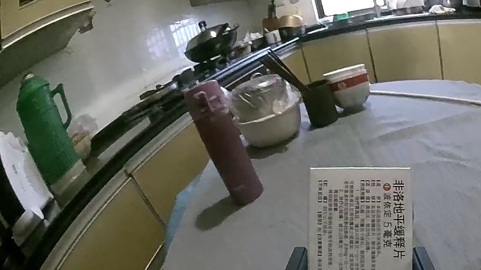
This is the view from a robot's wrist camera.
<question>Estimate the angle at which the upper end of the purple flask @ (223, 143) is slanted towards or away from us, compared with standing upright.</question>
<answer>towards by 1°</answer>
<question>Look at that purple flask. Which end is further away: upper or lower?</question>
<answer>lower</answer>
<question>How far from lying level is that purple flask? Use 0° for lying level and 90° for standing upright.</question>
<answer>89°</answer>
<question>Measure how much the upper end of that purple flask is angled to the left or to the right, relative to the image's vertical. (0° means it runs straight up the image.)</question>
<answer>left by 25°</answer>
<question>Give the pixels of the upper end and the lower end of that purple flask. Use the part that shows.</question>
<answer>(197, 84) and (252, 201)</answer>
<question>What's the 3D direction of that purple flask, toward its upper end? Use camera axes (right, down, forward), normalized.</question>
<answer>x=-0.39, y=-0.86, z=-0.33</answer>
